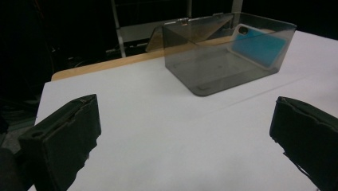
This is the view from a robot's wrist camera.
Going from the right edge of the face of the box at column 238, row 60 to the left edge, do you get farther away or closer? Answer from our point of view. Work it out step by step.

Normal (right, down, forward): (0.41, 0.53, -0.74)
Result: Closer.

